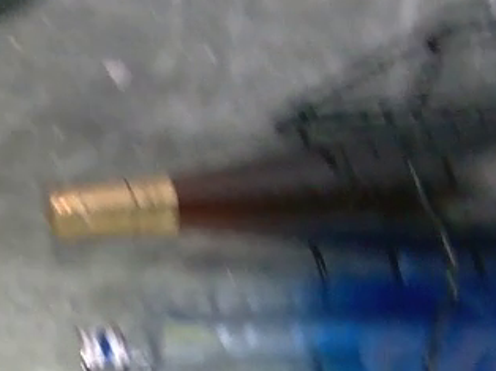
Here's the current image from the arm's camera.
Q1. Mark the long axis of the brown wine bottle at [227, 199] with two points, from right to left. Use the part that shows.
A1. [455, 175] and [48, 218]

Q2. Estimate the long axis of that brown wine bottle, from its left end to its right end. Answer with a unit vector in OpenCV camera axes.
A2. [0.96, -0.10, 0.26]

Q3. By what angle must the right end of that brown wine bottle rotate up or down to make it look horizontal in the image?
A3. turn it 6° down

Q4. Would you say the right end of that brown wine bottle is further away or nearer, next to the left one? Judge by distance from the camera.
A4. further away

